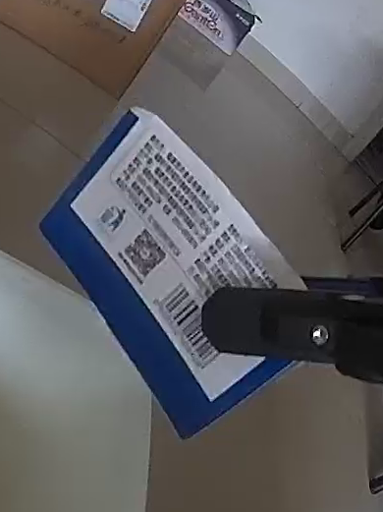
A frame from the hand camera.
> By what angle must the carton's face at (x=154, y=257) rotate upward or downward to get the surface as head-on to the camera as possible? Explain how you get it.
Normal (right, down, forward): [-0.21, 0.03, -0.98]
Result: turn it 2° up
